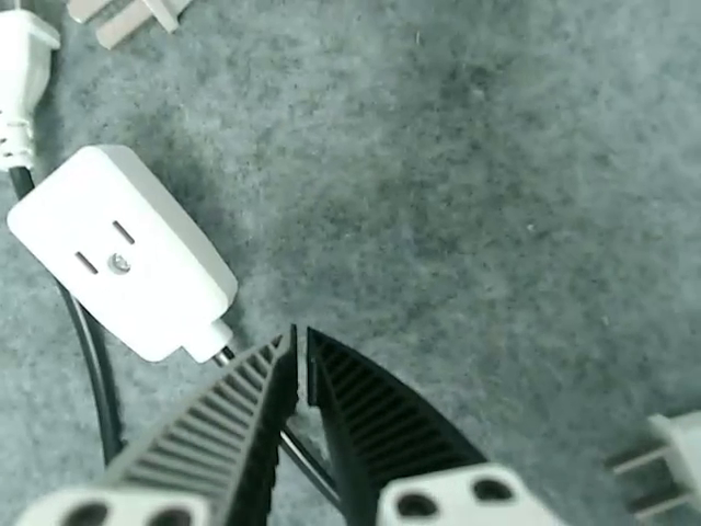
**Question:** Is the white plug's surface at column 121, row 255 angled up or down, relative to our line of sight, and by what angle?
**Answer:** 16 degrees down

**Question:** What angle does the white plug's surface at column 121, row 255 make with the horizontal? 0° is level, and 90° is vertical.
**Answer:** 14 degrees

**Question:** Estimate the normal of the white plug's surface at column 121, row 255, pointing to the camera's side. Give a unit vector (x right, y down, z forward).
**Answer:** (0.05, 0.27, -0.96)

